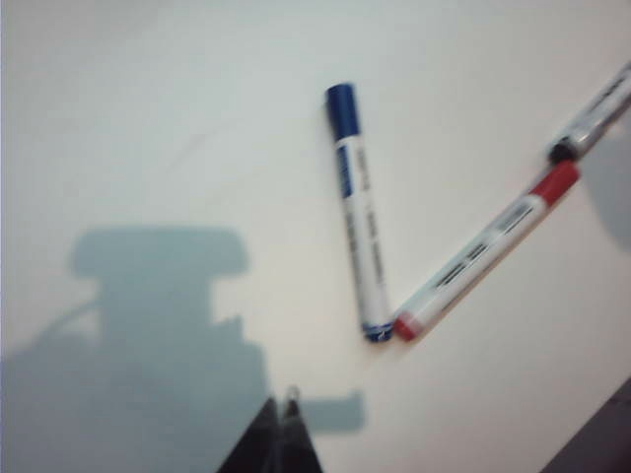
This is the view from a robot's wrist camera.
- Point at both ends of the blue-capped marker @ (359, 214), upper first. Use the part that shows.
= (338, 84) and (380, 341)
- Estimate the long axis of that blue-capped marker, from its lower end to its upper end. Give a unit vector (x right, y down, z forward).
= (-0.15, -0.99, 0.06)
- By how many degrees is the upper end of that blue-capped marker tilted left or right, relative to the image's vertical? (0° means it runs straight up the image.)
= 9 degrees left
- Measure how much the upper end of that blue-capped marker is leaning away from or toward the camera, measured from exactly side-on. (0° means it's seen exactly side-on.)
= 6 degrees away from the camera
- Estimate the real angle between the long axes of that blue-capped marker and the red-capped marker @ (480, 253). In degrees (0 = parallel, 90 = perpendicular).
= 58 degrees
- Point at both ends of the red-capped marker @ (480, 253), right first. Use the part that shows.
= (574, 165) and (397, 332)
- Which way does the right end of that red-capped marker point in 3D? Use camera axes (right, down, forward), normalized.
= (0.75, -0.63, 0.19)
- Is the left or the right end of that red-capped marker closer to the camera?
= the left end
